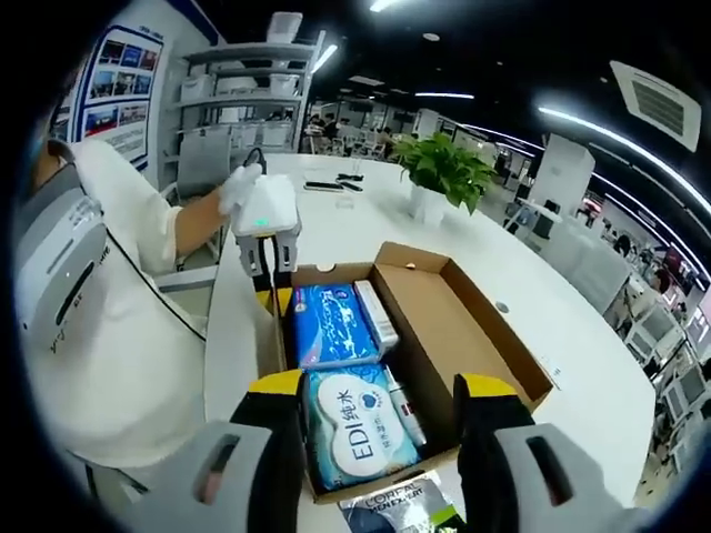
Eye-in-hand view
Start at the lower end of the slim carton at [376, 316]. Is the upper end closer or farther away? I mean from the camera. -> Farther away.
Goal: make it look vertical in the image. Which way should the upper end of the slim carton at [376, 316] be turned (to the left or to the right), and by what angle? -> Turn it 25° to the right.
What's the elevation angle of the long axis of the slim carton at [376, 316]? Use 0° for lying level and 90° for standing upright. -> 0°.
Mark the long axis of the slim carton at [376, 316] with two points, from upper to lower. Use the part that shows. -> [359, 279] and [393, 351]
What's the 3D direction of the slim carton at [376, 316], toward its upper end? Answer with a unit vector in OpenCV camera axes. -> [-0.28, -0.60, 0.75]
